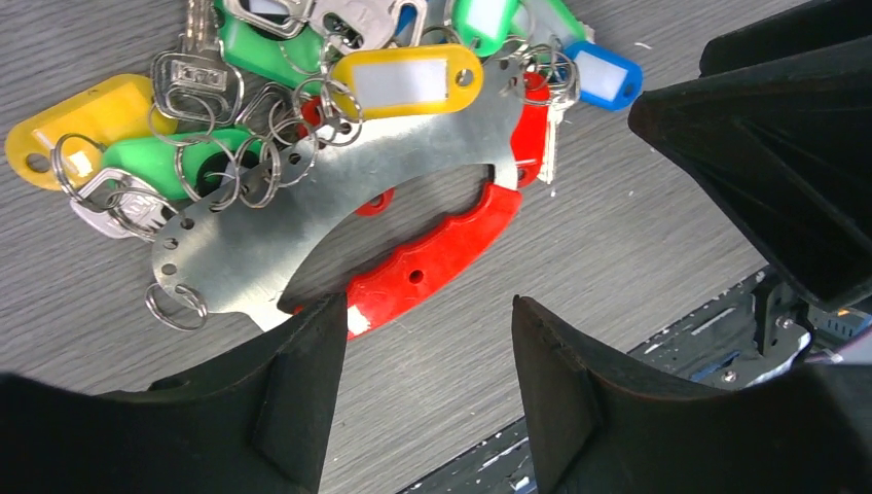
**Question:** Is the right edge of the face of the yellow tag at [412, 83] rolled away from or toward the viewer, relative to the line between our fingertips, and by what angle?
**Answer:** 11° away.

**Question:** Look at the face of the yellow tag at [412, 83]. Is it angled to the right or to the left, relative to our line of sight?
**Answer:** Right.

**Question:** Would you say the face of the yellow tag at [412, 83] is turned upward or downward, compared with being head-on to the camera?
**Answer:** Down.

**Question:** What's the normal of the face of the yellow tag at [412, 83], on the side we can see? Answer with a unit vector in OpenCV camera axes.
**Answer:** (0.19, 0.58, -0.80)

